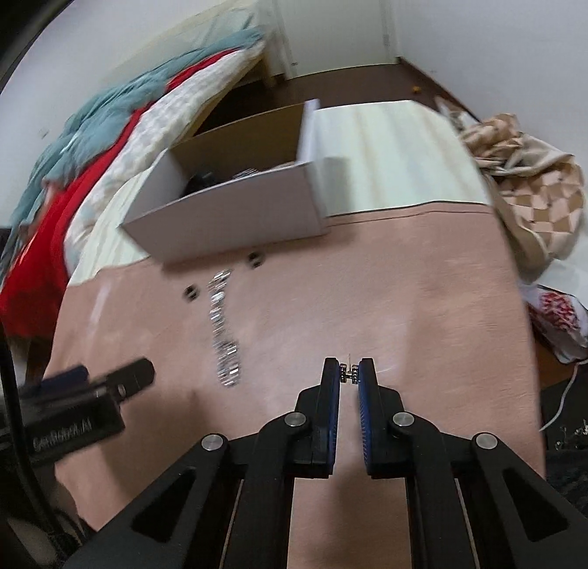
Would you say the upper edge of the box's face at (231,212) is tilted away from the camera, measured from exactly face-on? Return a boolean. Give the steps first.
Normal (right, down, forward): (-0.02, 0.87, -0.49)
Result: false

